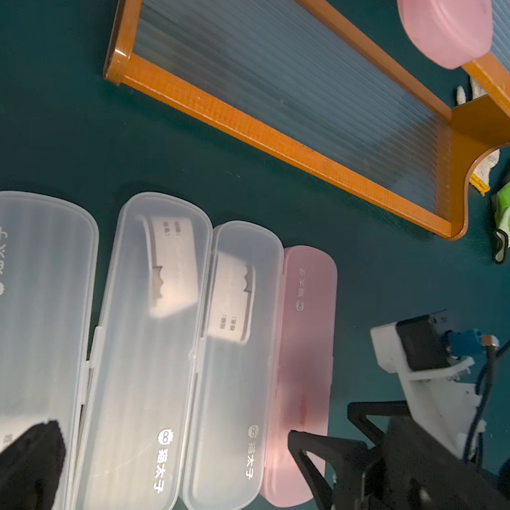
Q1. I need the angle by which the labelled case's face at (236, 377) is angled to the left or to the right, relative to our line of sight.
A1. 36 deg to the right.

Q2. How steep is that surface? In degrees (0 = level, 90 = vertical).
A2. 3 deg.

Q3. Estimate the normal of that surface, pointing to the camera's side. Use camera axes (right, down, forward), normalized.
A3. [0.62, -0.03, -0.78]

